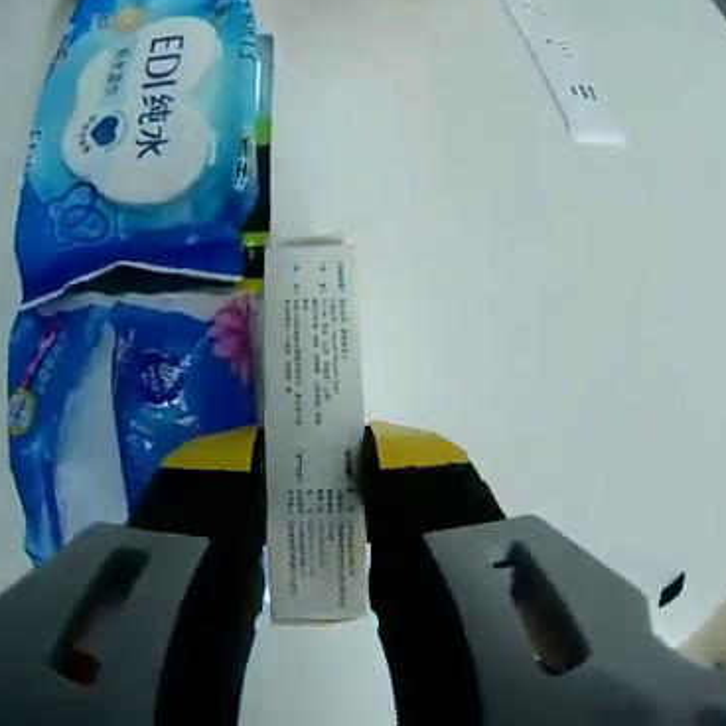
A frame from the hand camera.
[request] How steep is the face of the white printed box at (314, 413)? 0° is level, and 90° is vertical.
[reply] 8 deg
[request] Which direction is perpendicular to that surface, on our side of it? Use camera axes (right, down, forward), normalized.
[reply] [0.13, -0.16, -0.98]
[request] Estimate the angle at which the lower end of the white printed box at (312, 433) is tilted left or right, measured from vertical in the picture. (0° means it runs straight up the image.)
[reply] right by 3 deg
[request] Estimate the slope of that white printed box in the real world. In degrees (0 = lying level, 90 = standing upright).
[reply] 7 deg
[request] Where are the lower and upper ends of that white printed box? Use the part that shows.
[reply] (321, 623) and (303, 239)
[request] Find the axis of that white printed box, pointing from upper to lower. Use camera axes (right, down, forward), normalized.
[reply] [0.08, 0.99, -0.15]
